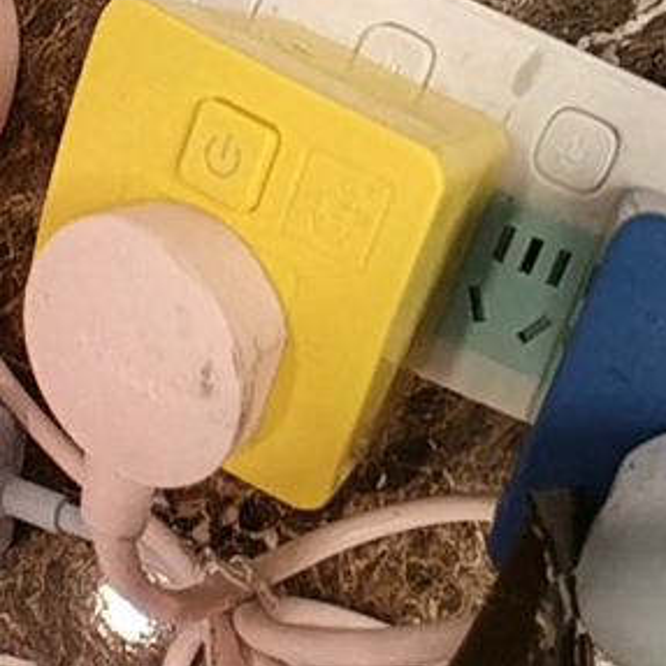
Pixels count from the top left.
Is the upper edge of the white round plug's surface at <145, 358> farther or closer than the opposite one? Closer
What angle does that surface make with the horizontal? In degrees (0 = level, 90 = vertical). 30°
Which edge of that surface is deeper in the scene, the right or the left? Left
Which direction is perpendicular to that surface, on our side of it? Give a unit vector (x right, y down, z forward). x=-0.38, y=0.30, z=-0.88
